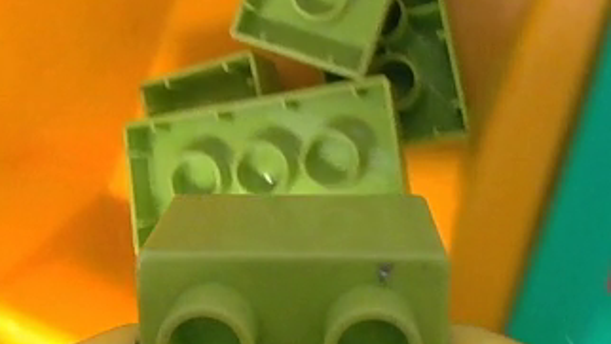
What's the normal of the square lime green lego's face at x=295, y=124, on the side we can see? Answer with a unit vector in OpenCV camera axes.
x=-0.25, y=0.10, z=-0.96
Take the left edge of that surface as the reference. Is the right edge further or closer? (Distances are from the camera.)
closer
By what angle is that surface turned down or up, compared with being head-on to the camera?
2 degrees down
